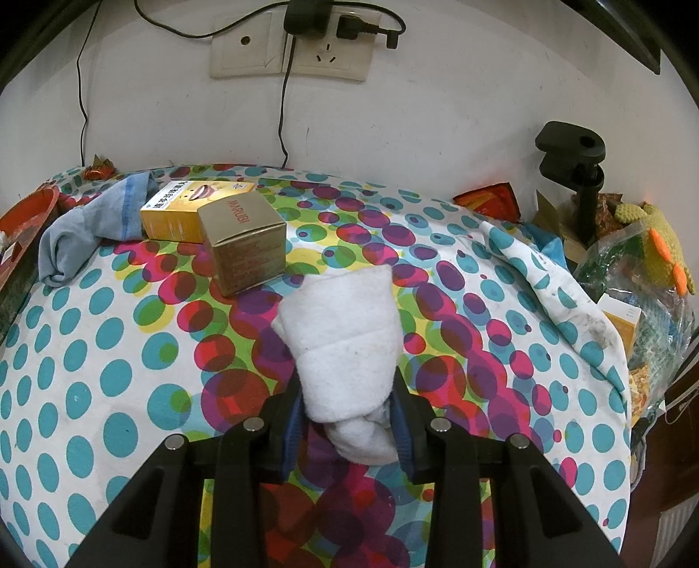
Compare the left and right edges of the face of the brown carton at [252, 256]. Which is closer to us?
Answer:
left
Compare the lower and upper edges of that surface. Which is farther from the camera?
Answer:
lower
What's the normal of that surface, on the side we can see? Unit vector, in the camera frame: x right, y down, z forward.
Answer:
[0.59, 0.66, -0.47]
